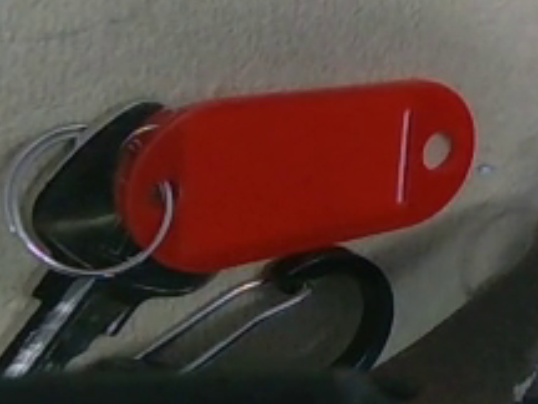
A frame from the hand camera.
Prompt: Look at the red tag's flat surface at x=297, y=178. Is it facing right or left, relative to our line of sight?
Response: right

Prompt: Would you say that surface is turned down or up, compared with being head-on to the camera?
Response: down

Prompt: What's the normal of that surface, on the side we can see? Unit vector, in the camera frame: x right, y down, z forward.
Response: (0.47, 0.26, -0.84)

